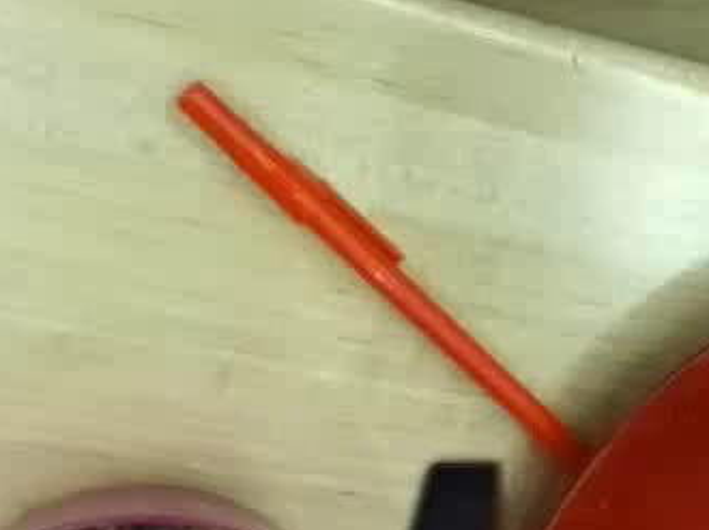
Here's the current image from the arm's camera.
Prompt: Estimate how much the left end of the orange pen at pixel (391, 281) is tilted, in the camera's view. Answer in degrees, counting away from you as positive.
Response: -17

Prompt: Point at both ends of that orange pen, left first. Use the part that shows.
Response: (186, 86) and (585, 466)

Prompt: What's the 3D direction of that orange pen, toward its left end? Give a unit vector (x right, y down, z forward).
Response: [-0.69, -0.67, -0.26]

